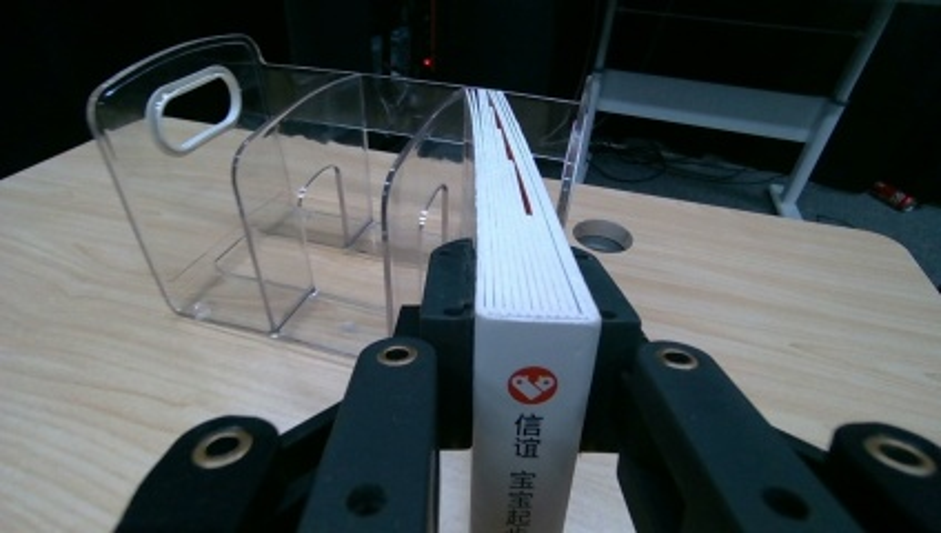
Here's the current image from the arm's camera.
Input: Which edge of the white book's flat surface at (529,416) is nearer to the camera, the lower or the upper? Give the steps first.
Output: Normal (right, down, forward): [0.00, 0.42, -0.91]
Result: upper
